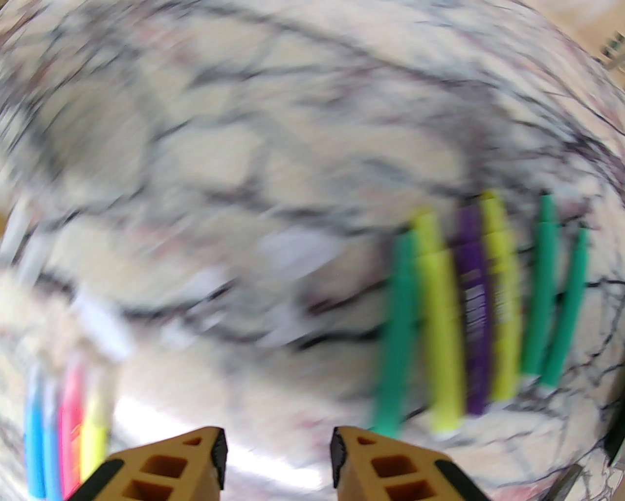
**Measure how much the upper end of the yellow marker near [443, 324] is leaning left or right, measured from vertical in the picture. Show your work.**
Ends: upper [424, 209]; lower [447, 437]
Result: 6° left

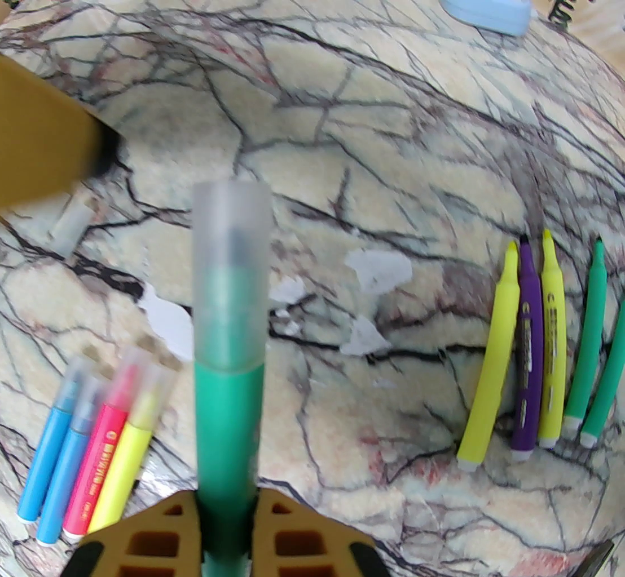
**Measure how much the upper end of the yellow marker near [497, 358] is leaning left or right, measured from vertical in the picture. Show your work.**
Ends: upper [511, 242]; lower [464, 470]
Result: 12° right

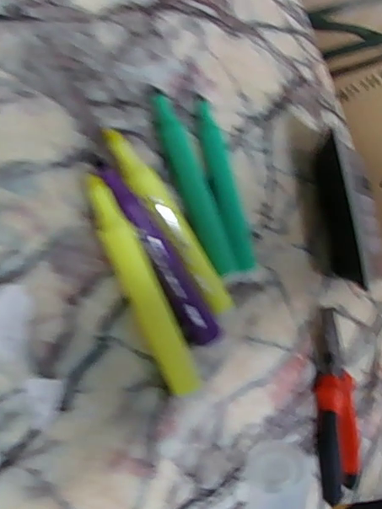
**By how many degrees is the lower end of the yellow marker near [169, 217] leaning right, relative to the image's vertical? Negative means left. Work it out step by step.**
Ends: lower [229, 308]; upper [108, 127]
Result: 34

